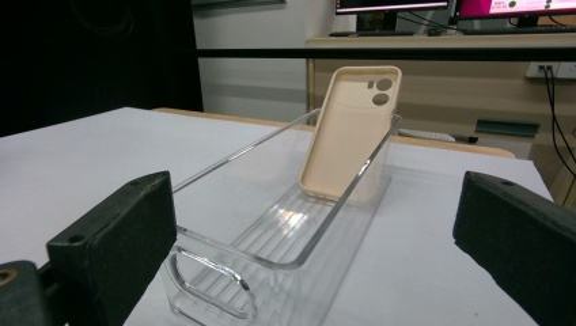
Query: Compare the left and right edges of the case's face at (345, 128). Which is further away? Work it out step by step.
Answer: Normal (right, down, forward): x=-0.30, y=-0.50, z=-0.81
Result: Left.
